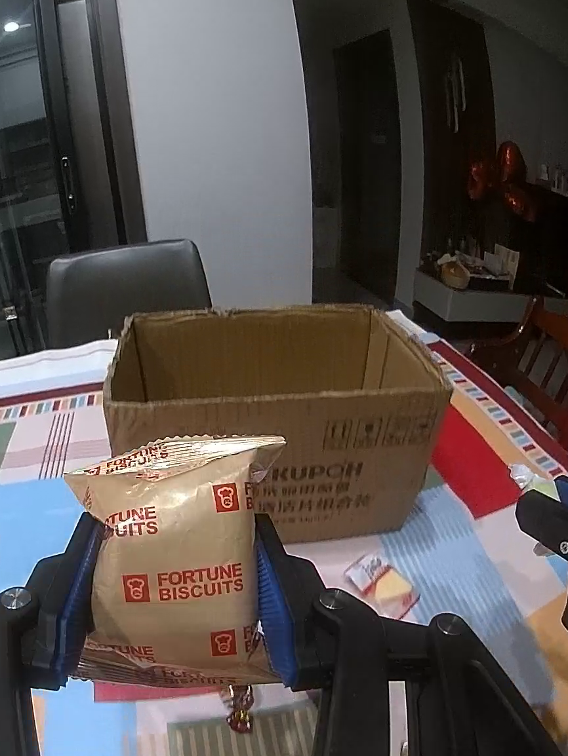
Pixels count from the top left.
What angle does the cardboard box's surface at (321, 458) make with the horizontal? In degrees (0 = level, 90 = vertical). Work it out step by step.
Normal (right, down, forward): (0.17, 0.52, -0.84)
Up: (0.04, -0.86, -0.51)
Result: 89 degrees.

